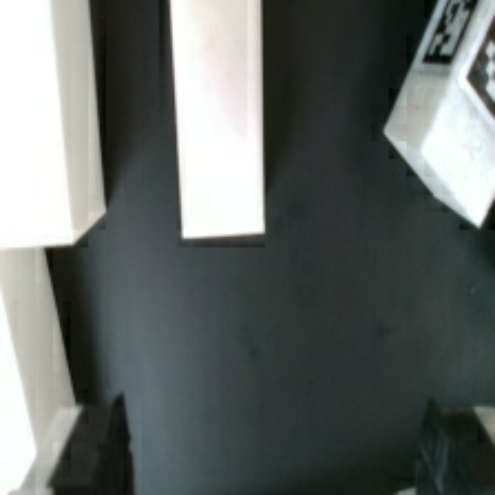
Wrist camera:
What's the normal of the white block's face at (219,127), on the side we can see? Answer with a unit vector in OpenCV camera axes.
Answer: [0.00, 0.26, -0.97]
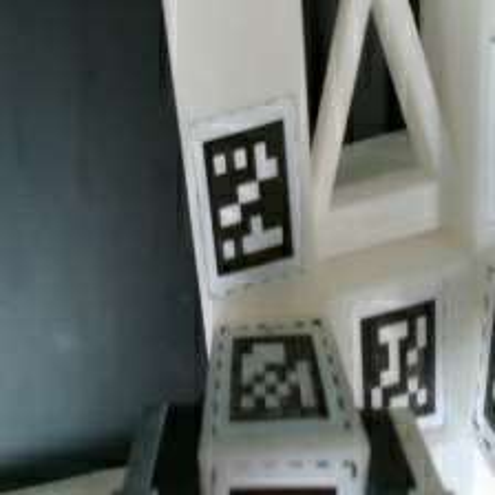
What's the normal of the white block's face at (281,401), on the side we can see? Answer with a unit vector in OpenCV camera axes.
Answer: [-0.04, -0.93, -0.38]
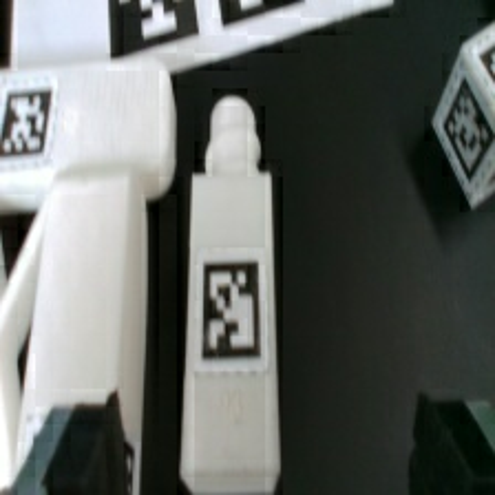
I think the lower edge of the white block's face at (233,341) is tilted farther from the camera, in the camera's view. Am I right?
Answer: no
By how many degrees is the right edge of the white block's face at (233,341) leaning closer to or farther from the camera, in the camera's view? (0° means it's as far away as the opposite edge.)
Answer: 3° closer
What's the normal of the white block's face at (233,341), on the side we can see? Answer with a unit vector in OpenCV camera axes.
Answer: [-0.02, -0.45, -0.89]
